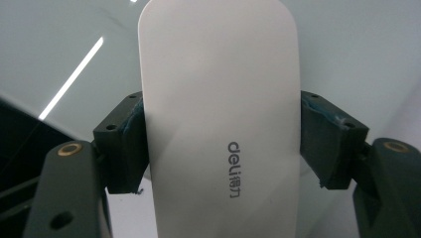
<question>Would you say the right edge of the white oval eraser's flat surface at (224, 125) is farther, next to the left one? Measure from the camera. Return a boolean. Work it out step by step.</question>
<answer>Normal (right, down, forward): (0.10, 0.12, -0.99)
Result: True</answer>
